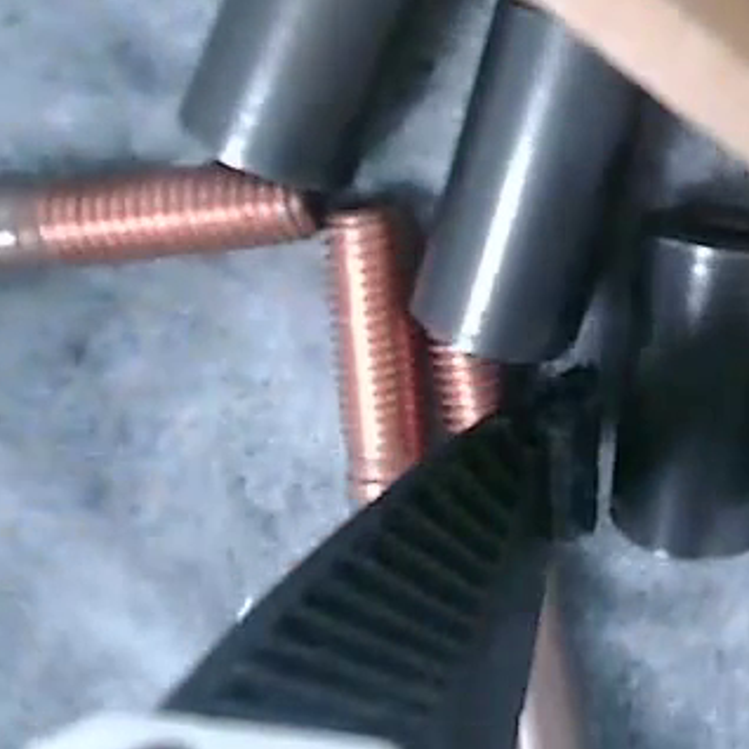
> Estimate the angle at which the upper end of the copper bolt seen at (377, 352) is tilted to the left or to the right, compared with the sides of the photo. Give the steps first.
Ends: upper (366, 209); lower (388, 499)
Result: 4 deg left.
